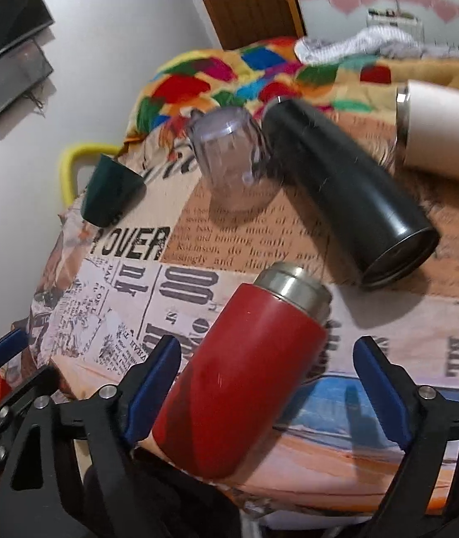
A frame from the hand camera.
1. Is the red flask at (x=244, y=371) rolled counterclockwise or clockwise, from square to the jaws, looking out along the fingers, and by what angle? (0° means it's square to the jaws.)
35° clockwise
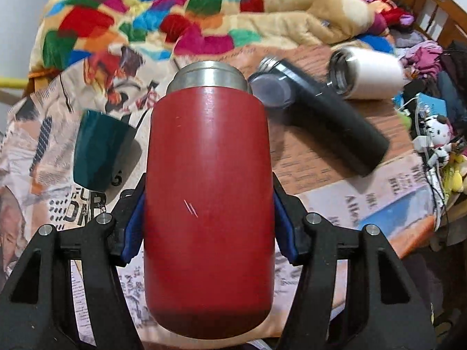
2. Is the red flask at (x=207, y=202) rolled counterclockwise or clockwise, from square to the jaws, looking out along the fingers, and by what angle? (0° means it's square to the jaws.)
0°
